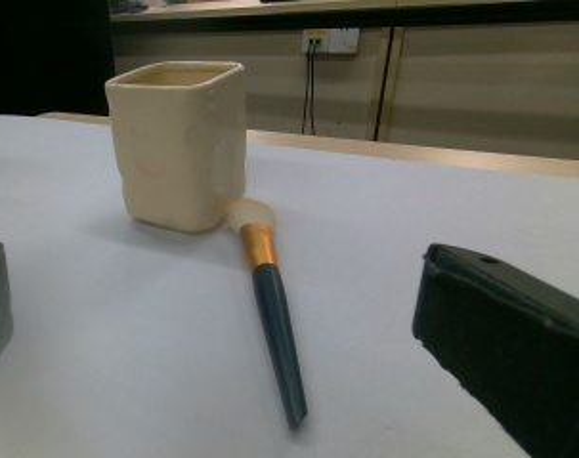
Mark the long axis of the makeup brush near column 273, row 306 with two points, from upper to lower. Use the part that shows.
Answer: column 248, row 197 and column 300, row 427
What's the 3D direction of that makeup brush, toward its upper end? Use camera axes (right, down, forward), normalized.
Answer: x=-0.19, y=-0.56, z=0.81
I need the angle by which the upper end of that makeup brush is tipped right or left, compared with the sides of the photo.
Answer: 13° left.
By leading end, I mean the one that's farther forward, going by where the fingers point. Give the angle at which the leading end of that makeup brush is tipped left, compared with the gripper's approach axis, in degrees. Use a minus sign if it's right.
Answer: -2
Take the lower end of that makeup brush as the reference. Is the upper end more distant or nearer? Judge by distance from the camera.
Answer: More distant.
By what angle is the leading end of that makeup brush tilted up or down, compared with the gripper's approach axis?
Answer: 16° up.
